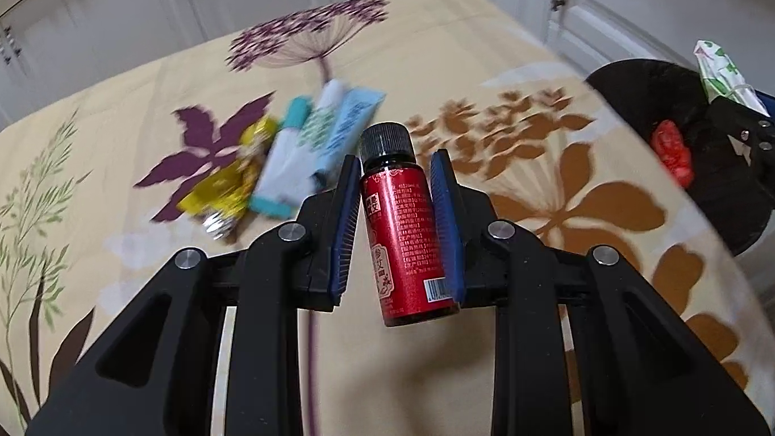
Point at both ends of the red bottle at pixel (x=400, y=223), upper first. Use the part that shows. (x=384, y=123) and (x=418, y=322)
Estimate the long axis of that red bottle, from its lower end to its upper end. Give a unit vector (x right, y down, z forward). (-0.13, -0.91, 0.40)
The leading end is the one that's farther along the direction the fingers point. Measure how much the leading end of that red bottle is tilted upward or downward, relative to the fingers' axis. Up by 28 deg
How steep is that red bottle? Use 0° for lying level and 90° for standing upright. 4 deg
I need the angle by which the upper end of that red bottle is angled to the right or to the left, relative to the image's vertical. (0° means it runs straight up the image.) Left by 10 deg
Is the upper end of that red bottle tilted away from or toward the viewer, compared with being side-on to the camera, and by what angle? Away by 25 deg
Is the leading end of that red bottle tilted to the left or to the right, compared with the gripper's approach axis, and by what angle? Left by 9 deg
